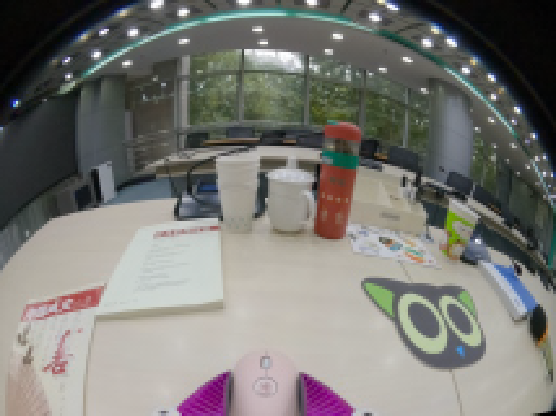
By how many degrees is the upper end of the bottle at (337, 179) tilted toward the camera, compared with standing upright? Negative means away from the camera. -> -4
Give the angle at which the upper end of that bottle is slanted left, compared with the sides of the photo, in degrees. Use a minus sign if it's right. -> -8
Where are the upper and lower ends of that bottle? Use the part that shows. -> (343, 122) and (327, 238)
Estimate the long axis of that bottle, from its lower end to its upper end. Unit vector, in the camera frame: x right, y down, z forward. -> (0.07, -0.96, -0.28)
